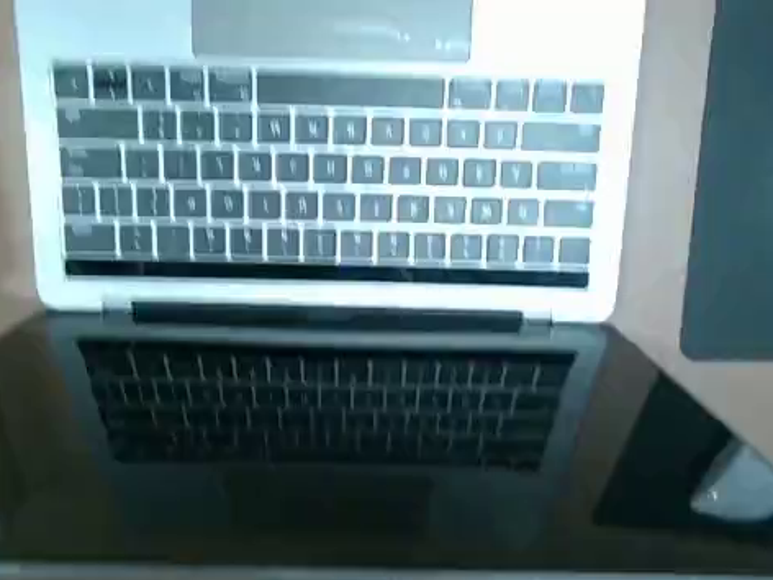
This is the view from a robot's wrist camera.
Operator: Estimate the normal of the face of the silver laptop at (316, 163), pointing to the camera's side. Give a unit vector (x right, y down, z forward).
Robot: (0.05, 0.03, -1.00)
